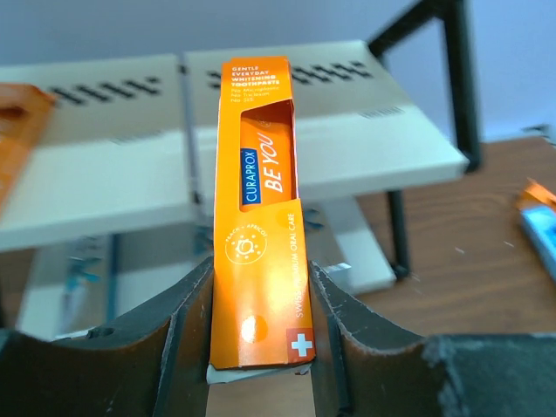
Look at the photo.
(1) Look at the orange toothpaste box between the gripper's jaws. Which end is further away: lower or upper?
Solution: The upper end.
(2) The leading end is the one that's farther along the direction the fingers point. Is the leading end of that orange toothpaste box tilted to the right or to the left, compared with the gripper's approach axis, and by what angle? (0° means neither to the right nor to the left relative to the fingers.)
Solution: 3° to the left.
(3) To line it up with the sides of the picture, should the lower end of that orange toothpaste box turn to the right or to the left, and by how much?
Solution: Turn it 1° to the left.
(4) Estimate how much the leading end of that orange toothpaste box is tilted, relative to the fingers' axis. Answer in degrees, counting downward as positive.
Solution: -11
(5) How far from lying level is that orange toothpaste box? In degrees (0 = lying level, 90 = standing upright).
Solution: 10°.
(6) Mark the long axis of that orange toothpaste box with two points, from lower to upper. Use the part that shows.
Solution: (260,380) and (255,56)
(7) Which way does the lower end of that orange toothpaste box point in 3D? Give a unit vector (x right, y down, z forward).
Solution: [0.04, 0.85, -0.52]
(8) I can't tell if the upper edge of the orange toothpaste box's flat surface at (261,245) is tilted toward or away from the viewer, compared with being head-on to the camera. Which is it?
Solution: Away from the viewer.
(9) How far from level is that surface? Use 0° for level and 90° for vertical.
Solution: 12°.
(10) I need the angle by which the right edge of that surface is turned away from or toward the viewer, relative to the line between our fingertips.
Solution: 1° away from the viewer.
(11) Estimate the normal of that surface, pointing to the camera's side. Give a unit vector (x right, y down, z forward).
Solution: [0.02, -0.49, -0.87]
